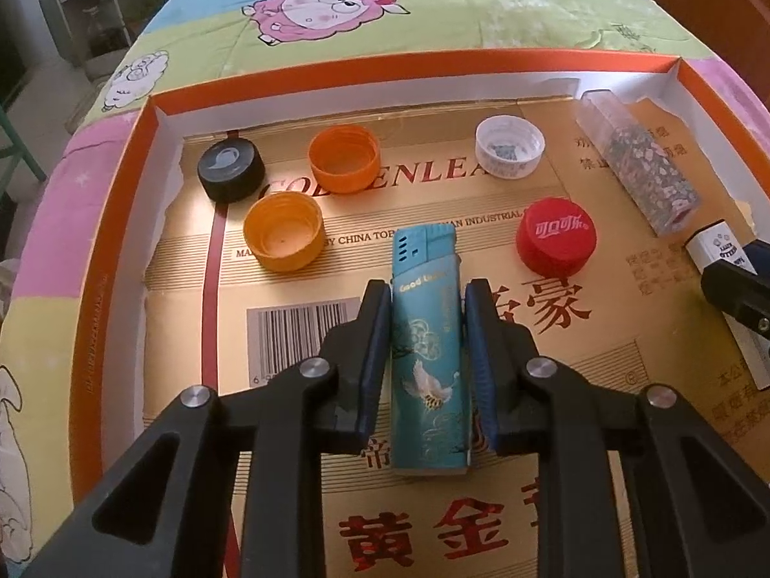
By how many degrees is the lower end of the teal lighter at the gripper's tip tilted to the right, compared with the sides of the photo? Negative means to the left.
1
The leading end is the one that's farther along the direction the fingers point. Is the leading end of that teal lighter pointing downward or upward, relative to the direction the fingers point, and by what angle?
37 degrees up
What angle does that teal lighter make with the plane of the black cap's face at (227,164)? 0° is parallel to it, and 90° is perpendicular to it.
2 degrees
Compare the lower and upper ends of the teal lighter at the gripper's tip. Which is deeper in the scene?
upper
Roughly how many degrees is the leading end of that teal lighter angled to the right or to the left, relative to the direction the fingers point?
2 degrees left
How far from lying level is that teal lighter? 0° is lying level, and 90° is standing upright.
3 degrees
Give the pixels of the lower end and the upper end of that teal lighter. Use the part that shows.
(431,474) and (425,224)
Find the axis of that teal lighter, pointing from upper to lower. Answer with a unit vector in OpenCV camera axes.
(-0.03, 0.92, -0.40)
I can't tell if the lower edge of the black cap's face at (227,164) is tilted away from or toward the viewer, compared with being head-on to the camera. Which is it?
toward
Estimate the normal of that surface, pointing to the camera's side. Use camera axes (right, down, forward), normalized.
(-0.03, -0.42, -0.91)
